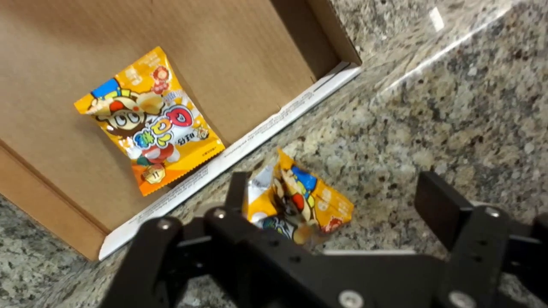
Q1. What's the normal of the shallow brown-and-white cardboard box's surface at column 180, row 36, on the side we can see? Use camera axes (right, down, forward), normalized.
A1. x=0.19, y=0.31, z=-0.93

